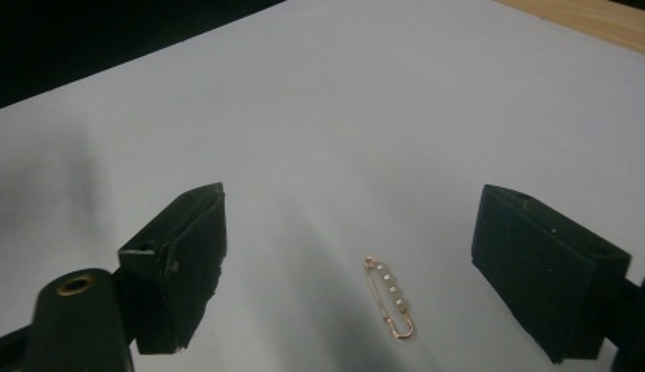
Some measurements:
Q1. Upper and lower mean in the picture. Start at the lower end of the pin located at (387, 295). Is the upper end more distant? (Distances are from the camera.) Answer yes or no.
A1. yes

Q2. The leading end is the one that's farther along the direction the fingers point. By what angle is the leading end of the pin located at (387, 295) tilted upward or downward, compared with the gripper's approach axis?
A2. 31 degrees upward

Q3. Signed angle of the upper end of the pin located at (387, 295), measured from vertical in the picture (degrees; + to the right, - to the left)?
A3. -24

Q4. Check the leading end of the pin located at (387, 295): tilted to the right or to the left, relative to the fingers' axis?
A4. to the left

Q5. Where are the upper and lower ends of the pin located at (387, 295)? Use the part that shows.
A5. (370, 256) and (407, 337)

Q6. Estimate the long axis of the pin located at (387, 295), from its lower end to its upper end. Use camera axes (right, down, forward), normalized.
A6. (-0.30, -0.72, 0.62)

